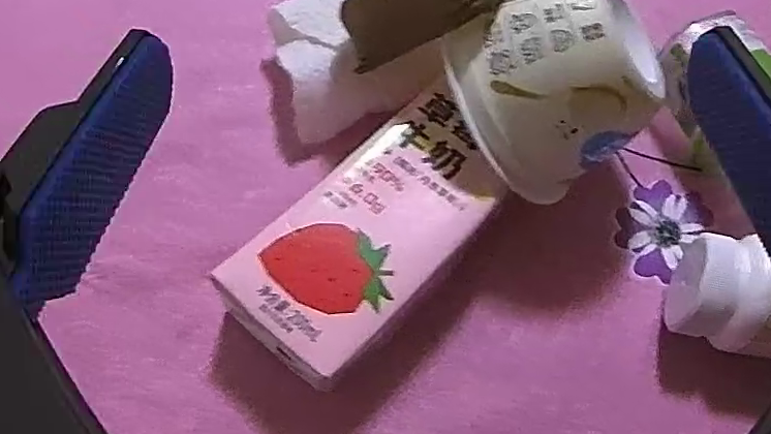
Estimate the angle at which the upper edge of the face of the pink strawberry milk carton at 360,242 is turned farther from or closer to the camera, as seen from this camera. farther from the camera by 21°
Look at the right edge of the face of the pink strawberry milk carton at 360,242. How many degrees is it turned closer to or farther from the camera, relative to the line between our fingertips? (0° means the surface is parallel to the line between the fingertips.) farther from the camera by 8°
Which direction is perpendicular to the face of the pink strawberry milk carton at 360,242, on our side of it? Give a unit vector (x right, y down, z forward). x=0.12, y=-0.40, z=-0.91
